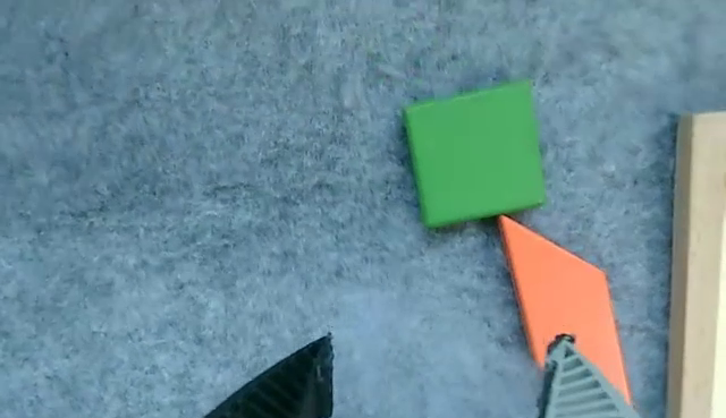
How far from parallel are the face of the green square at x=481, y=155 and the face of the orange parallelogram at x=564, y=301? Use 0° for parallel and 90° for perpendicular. 2 degrees
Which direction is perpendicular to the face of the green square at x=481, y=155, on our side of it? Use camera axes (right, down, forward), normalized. [-0.10, 0.11, -0.99]
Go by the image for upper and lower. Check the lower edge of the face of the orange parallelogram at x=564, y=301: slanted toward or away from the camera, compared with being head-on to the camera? away
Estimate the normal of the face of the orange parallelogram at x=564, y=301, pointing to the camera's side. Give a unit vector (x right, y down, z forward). [-0.06, 0.11, -0.99]
